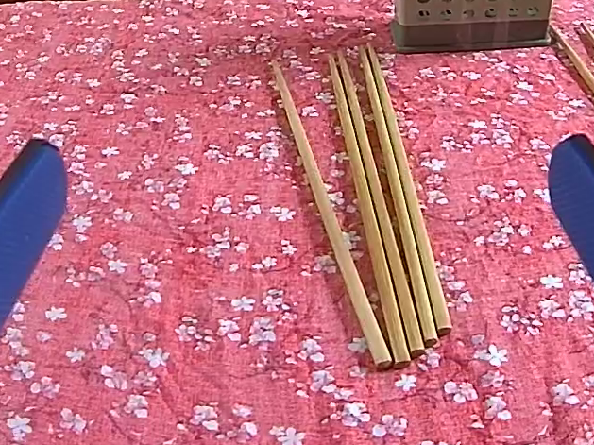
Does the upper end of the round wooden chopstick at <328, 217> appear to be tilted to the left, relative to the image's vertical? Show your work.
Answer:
Ends: upper <273, 62>; lower <386, 368>
Result: yes
